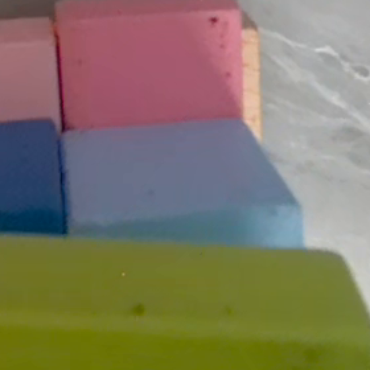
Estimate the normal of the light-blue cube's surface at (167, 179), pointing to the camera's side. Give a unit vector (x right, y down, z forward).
x=-0.04, y=-0.89, z=-0.45
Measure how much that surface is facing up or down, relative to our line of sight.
Up by 63°
